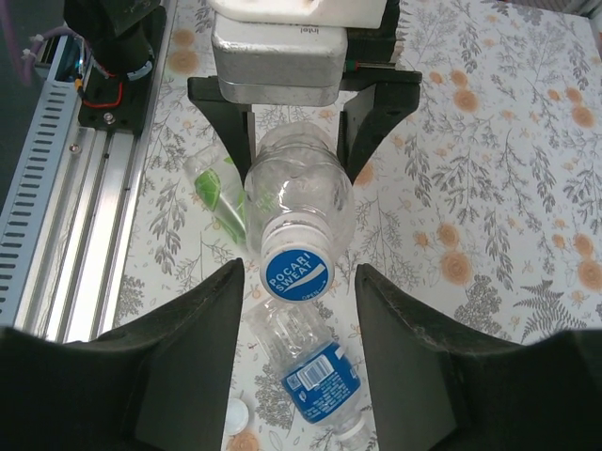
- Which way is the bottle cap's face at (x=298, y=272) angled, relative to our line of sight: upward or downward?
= Downward
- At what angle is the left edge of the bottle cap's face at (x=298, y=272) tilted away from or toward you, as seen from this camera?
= Away from me by 1 degree
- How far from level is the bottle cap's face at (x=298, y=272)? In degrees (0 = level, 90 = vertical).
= 45 degrees
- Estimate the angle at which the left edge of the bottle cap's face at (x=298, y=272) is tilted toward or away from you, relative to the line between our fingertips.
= 0 degrees
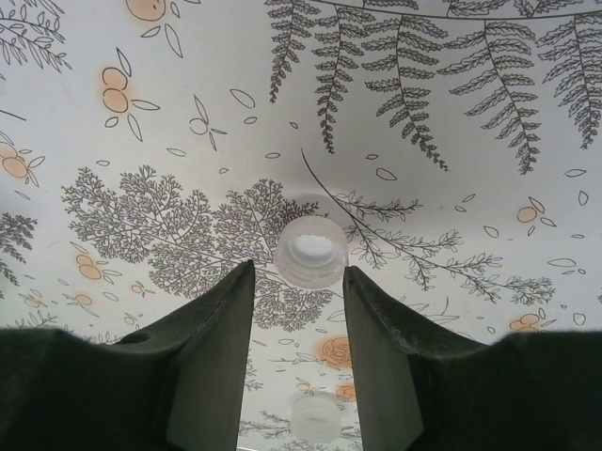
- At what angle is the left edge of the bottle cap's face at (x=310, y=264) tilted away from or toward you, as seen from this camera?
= 0 degrees
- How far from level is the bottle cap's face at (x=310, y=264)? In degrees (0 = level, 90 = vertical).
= 29 degrees
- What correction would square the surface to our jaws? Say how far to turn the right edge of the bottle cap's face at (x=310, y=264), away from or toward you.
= Turn it away from me by 1 degree
